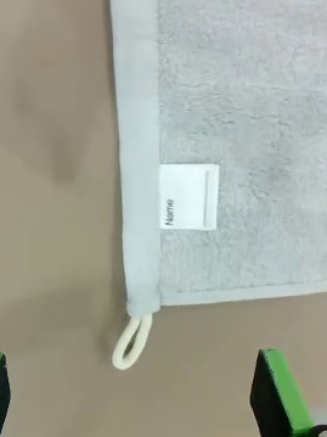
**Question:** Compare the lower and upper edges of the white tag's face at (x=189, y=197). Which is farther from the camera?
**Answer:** The lower edge

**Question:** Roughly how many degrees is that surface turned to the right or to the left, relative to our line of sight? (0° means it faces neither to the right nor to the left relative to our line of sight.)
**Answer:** To the right by 14°

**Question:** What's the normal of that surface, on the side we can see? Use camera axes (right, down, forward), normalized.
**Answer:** x=0.17, y=0.36, z=-0.92

